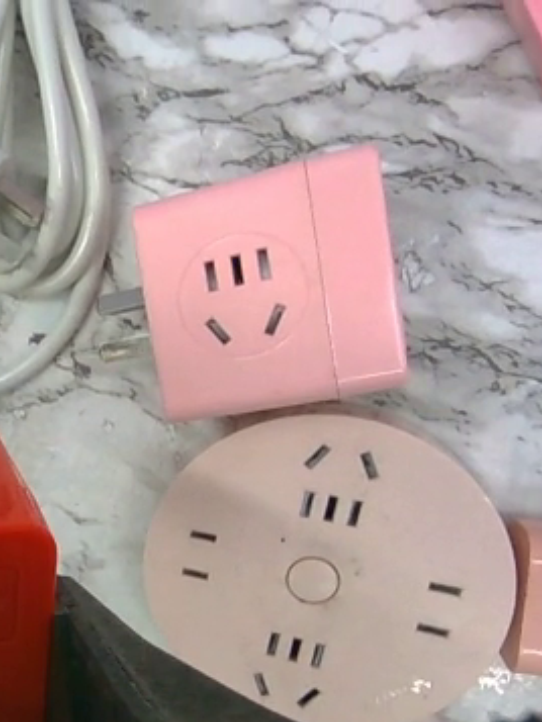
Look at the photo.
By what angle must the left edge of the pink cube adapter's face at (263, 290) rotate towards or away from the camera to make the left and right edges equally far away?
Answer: Turn it towards the camera by 3°.
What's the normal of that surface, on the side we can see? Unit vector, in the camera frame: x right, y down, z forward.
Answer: (-0.04, 0.05, -1.00)
